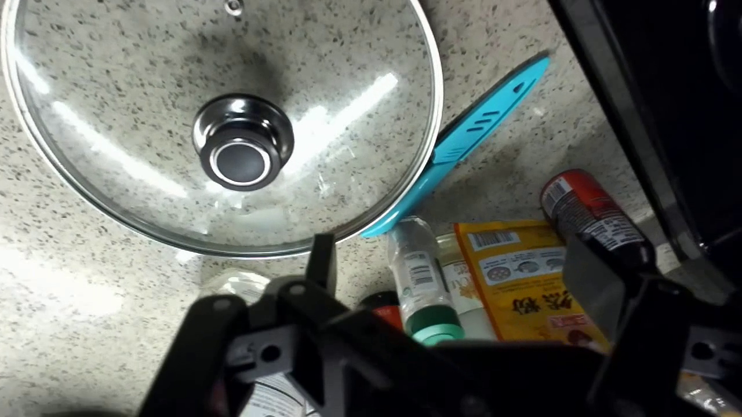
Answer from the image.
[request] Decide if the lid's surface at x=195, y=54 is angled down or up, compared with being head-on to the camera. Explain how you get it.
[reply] Normal (right, down, forward): (0.14, 0.66, -0.74)
Result: Down.
